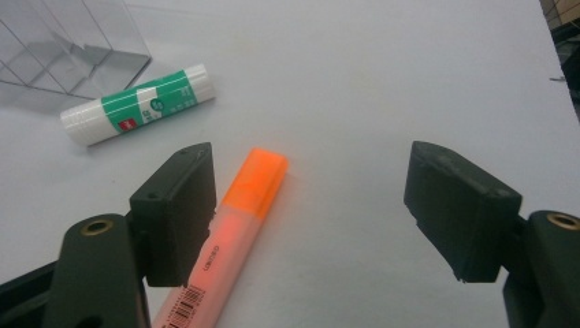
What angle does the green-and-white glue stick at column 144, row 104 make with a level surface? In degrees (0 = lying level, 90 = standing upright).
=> 1°
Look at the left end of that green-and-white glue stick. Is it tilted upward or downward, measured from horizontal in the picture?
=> down
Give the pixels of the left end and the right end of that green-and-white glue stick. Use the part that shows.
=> column 67, row 133 and column 209, row 78
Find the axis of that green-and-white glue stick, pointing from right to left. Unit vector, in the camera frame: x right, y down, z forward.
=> [-0.88, 0.42, -0.22]
